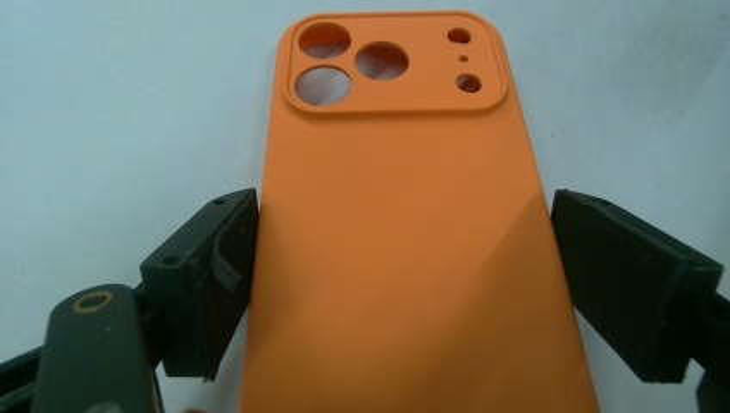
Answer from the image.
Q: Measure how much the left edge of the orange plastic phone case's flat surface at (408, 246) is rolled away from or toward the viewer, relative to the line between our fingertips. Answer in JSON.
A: {"direction": "none", "degrees": 0}
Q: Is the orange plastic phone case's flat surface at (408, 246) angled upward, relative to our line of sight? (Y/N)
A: Y
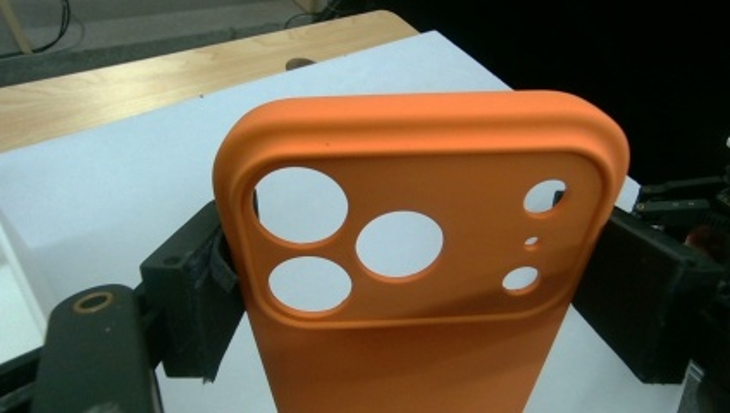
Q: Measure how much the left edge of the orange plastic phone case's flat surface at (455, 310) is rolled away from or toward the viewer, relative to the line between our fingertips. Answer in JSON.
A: {"direction": "toward", "degrees": 2}
